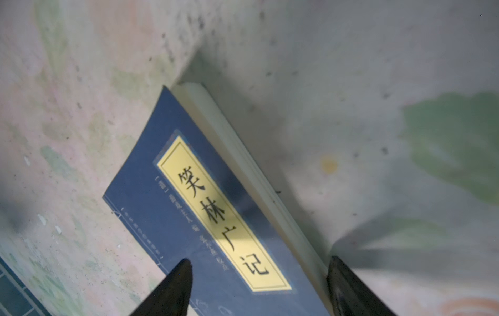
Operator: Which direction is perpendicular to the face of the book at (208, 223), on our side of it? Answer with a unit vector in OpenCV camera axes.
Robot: [-0.41, 0.32, -0.85]
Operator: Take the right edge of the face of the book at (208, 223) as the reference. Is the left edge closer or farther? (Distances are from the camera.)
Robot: Farther
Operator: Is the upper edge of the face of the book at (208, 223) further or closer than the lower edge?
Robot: Closer
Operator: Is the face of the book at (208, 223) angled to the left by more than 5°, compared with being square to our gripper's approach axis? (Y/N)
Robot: Y
